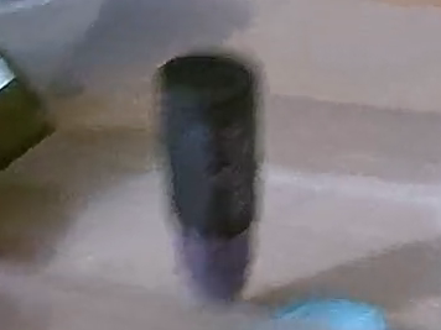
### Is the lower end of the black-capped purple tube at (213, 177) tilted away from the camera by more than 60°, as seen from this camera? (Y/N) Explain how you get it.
Ends: lower (219, 302); upper (204, 52)
Axis, upper to lower (right, down, forward): [0.04, 0.82, 0.57]
Result: N

